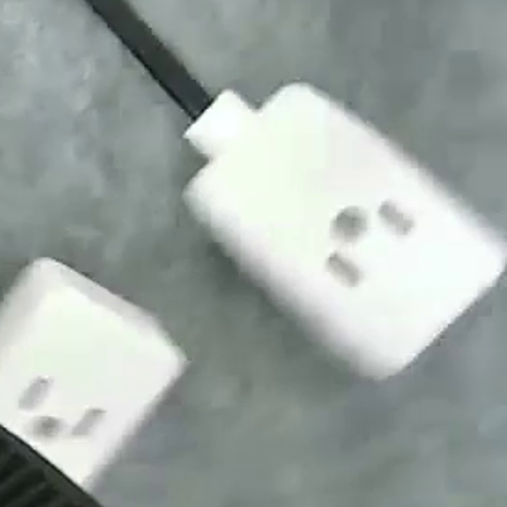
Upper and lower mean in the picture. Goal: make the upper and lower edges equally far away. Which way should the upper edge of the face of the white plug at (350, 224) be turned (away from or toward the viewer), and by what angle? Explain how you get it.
Normal (right, down, forward): x=0.47, y=-0.08, z=-0.88
Result: Turn it toward the viewer by 8°.
